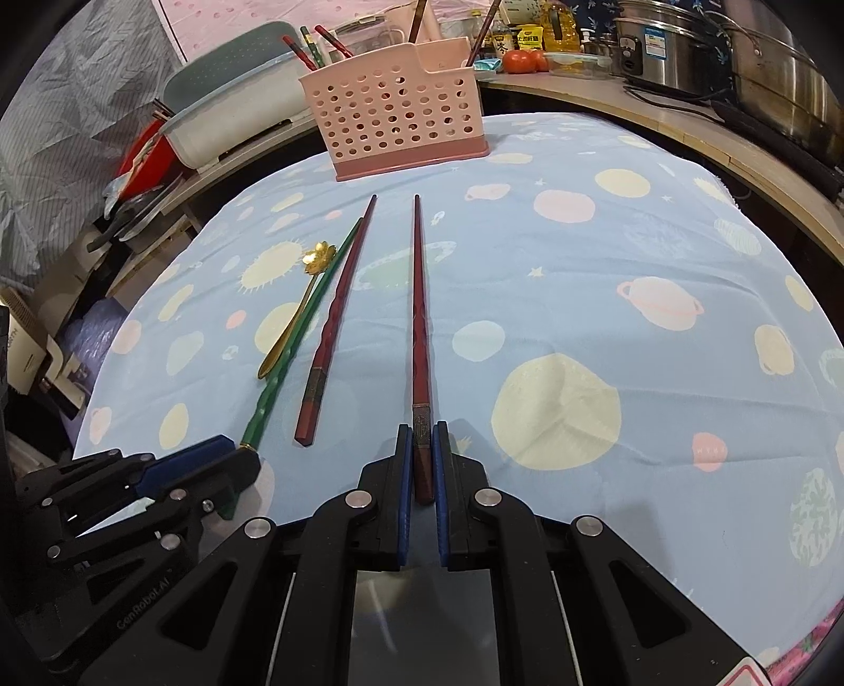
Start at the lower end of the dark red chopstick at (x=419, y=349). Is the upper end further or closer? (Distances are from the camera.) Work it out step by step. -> Ends: upper (x=417, y=194); lower (x=423, y=504)
Axis, lower to upper (right, down, forward): x=-0.02, y=-0.75, z=0.66
Result: further
